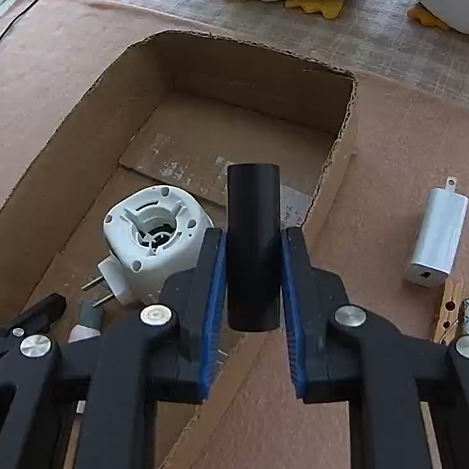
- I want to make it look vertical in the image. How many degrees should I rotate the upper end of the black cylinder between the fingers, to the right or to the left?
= 0°
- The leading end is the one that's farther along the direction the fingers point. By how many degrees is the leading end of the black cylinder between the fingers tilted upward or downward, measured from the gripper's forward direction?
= up by 62°
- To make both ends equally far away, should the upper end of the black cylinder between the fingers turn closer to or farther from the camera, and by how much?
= turn it farther from the camera by 3°
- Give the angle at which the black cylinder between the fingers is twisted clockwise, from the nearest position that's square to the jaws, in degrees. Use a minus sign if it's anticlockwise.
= 0
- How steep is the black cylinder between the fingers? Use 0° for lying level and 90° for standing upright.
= 23°
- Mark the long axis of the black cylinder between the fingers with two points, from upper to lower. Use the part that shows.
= (252, 163) and (253, 332)
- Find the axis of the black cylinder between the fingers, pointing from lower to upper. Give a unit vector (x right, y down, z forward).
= x=0.00, y=-1.00, z=-0.02
